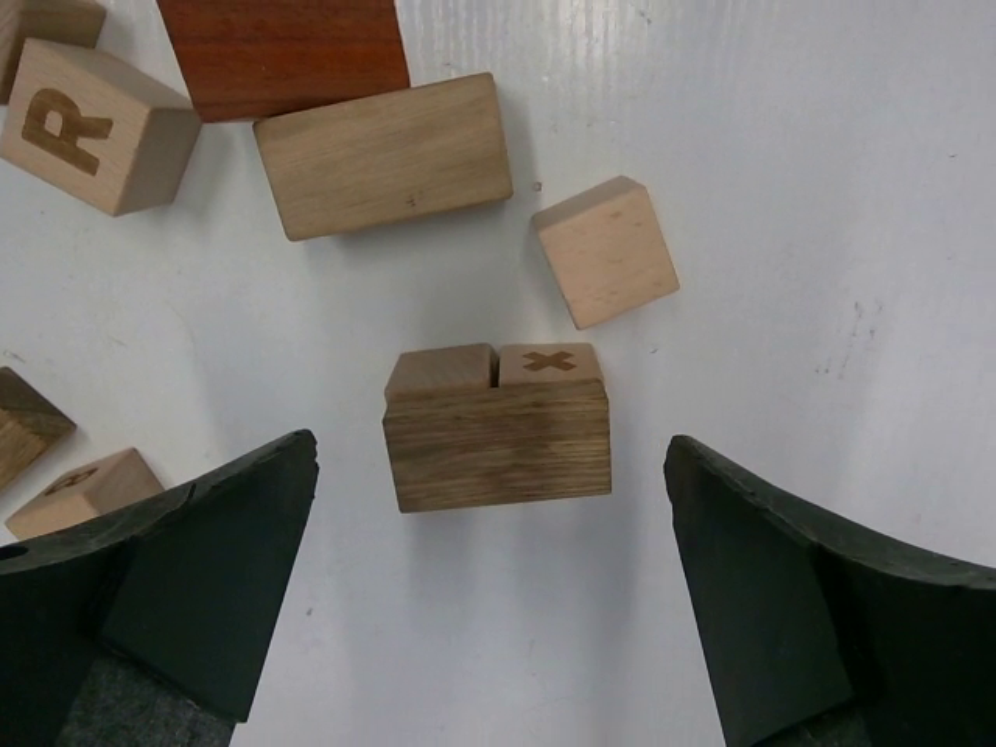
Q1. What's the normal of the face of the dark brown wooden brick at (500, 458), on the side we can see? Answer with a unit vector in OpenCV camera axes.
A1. x=0.00, y=0.37, z=-0.93

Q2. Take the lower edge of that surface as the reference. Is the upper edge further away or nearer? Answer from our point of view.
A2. nearer

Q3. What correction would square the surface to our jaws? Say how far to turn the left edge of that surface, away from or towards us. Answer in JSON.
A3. {"turn": "away", "degrees": 2}

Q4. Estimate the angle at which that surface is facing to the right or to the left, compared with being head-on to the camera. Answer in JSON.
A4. {"direction": "none", "degrees": 0}

